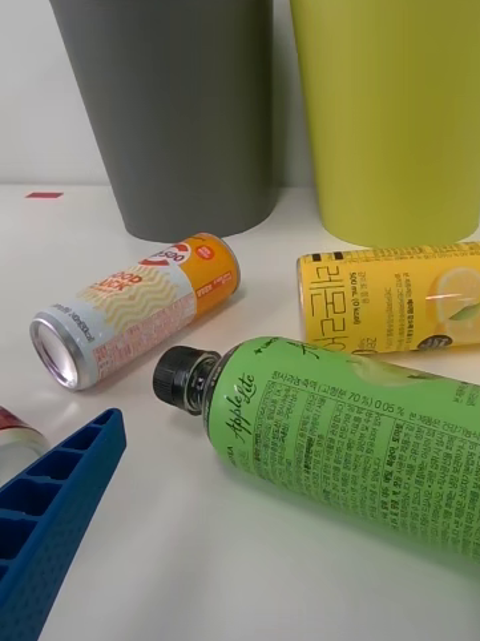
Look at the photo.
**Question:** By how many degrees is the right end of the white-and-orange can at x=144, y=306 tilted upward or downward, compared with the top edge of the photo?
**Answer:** 31 deg upward

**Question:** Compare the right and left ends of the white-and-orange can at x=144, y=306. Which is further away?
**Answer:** the right end

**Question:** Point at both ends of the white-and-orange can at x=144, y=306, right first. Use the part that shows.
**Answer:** x=233, y=253 and x=44, y=364

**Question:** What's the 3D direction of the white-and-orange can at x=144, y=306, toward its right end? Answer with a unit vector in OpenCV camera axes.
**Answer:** x=0.65, y=-0.48, z=0.59

